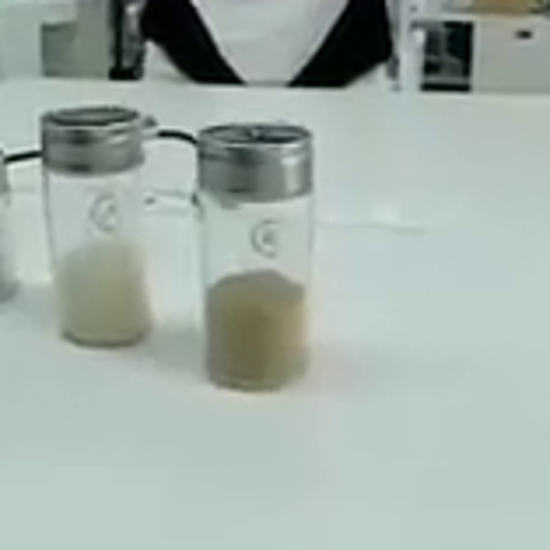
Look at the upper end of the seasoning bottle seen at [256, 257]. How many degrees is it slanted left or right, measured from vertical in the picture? left by 1 degree
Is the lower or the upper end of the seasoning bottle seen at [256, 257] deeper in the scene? the lower end
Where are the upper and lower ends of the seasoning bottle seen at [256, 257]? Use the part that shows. [255, 124] and [258, 390]
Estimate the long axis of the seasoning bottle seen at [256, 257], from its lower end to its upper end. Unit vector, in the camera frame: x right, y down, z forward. (0.00, -0.93, -0.36)
